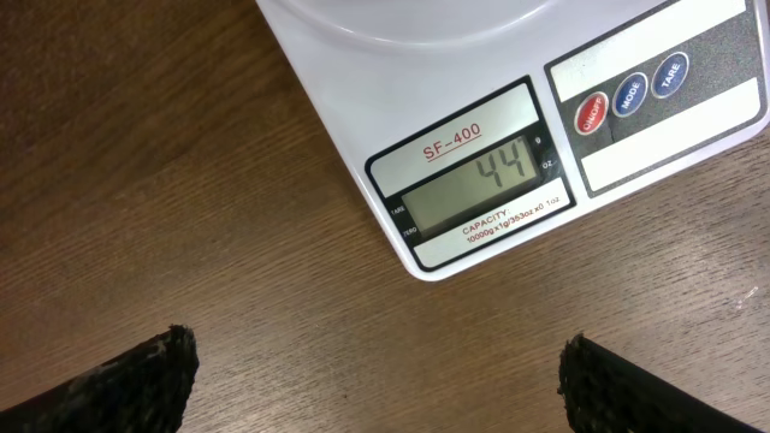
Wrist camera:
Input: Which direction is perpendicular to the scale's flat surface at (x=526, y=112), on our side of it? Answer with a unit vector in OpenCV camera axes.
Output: x=0.00, y=0.36, z=-0.93
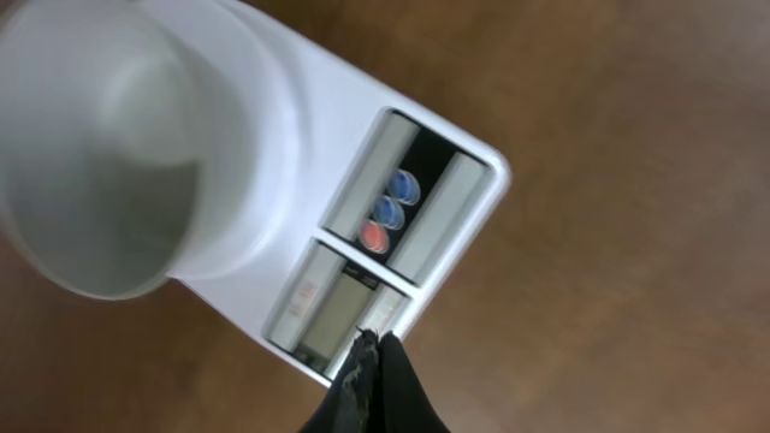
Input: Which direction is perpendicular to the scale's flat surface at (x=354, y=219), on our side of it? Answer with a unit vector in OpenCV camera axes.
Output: x=-0.23, y=0.19, z=-0.96
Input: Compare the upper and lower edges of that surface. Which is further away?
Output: The lower edge.
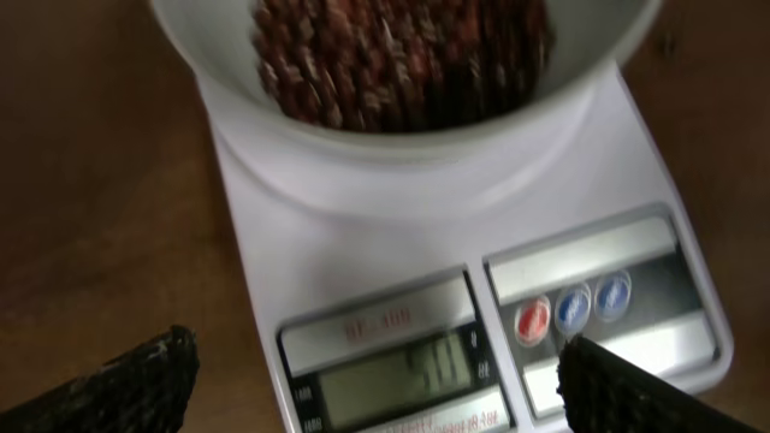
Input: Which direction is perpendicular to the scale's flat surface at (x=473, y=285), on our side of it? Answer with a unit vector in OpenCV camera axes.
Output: x=-0.01, y=-0.11, z=-0.99
